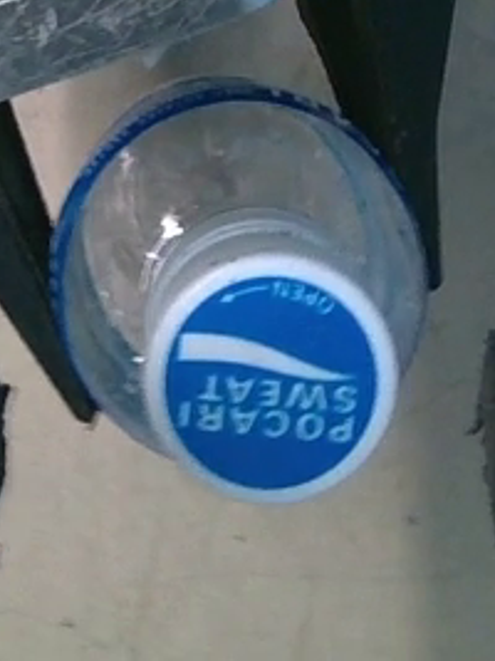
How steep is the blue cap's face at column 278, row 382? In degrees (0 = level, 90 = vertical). 15°
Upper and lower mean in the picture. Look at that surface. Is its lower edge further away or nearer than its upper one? Further away
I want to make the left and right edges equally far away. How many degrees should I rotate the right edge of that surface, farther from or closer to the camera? Turn it 4° closer to the camera
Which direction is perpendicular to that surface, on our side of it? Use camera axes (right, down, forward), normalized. x=0.03, y=0.34, z=-0.94
